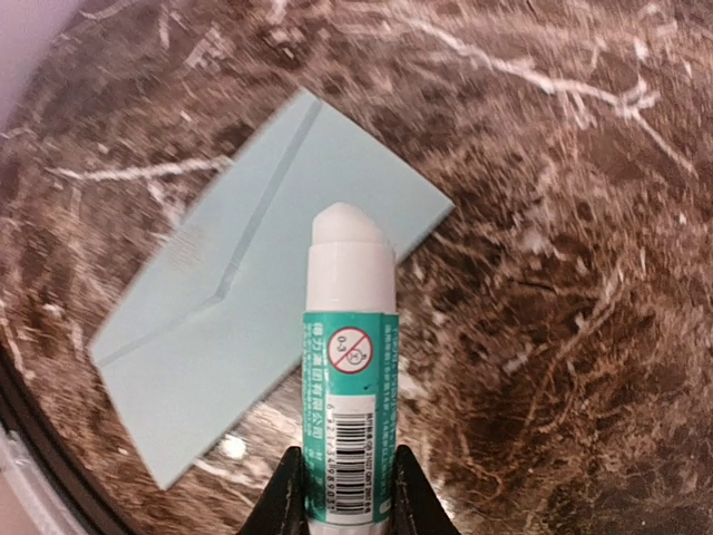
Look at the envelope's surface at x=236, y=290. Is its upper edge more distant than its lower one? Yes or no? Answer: yes
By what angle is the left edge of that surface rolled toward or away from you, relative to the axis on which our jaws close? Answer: 18° away
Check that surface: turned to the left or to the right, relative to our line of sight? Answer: left
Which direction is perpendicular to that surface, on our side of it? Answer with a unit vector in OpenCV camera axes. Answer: x=-0.29, y=-0.20, z=-0.94
